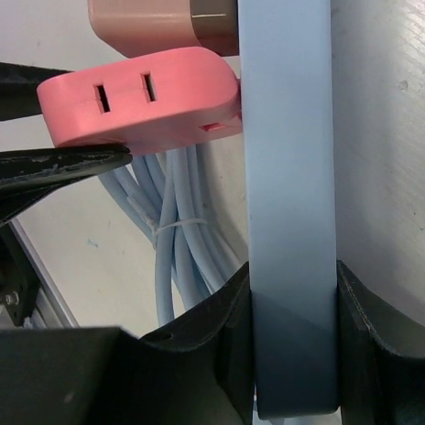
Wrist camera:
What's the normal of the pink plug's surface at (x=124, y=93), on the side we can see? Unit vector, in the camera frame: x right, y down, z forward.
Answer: [-0.21, 0.12, -0.97]
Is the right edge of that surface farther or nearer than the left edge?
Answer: nearer
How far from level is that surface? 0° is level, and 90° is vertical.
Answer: 36 degrees
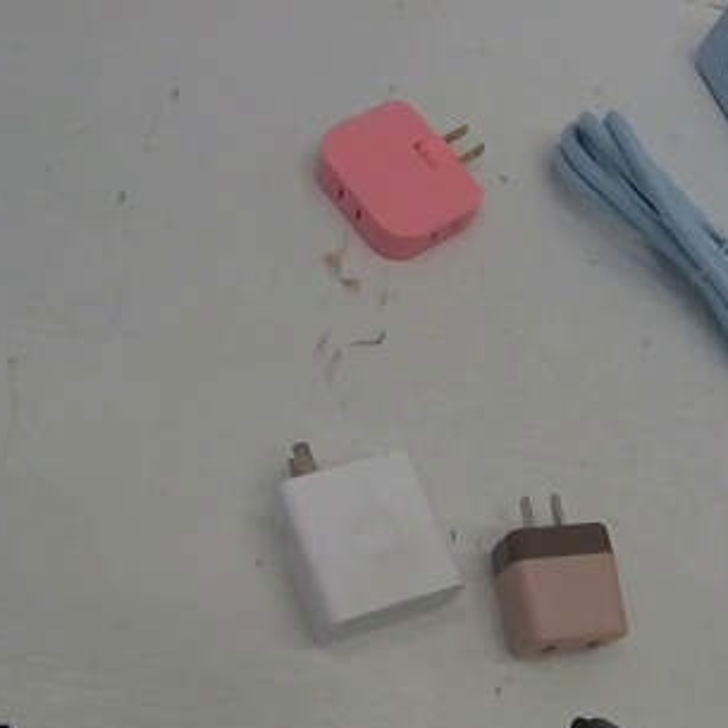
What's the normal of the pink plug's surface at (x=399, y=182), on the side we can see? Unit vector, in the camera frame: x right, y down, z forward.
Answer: [0.19, -0.50, -0.84]
